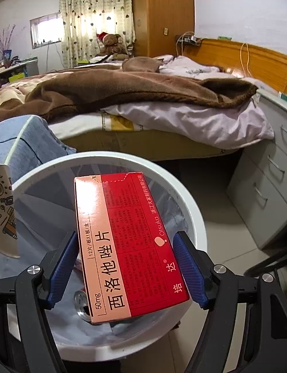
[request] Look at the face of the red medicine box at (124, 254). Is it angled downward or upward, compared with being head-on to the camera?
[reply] Upward
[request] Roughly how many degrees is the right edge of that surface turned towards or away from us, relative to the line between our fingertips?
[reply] 5° away from us
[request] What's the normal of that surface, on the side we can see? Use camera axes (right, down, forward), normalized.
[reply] x=0.18, y=-0.66, z=-0.73
